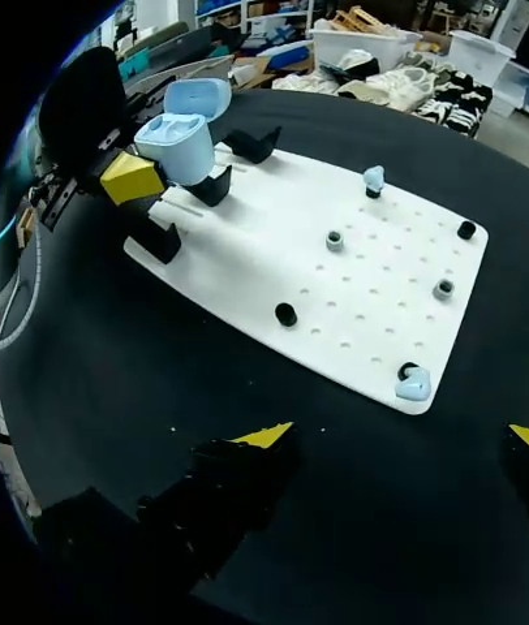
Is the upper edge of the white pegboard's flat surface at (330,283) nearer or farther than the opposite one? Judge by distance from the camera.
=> Farther
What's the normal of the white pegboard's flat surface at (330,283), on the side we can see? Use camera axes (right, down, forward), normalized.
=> [-0.27, -0.37, -0.89]
